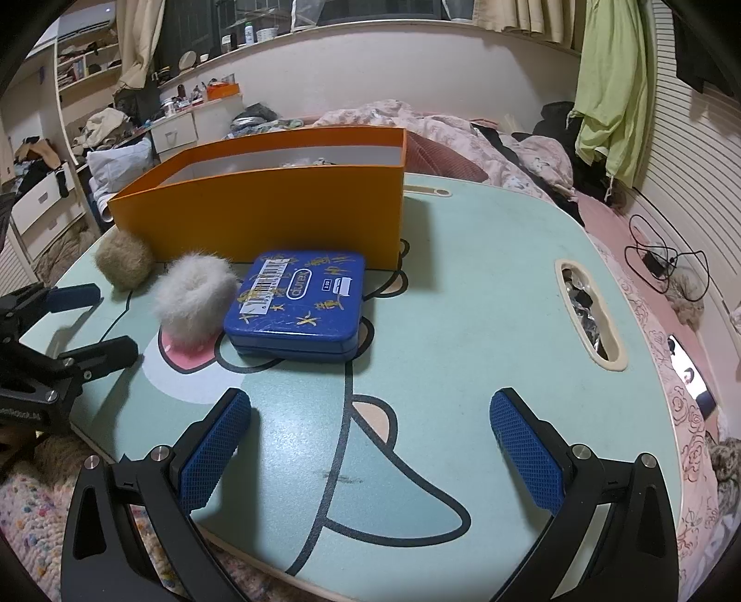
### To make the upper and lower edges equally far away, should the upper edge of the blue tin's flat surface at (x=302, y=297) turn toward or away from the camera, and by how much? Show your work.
Normal (right, down, forward): [0.02, -0.69, -0.72]
Result: turn it toward the camera by 45 deg

